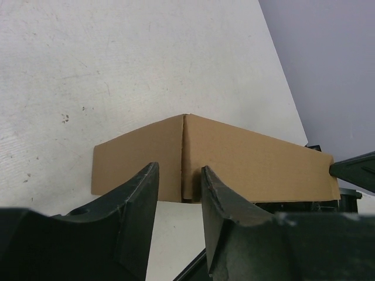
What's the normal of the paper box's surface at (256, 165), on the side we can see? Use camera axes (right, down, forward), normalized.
x=0.65, y=-0.19, z=-0.74

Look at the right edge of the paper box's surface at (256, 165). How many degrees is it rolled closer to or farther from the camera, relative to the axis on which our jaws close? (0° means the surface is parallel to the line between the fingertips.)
41 degrees farther from the camera

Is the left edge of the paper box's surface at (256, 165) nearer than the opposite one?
Yes

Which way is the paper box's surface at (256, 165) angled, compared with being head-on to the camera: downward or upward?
Upward

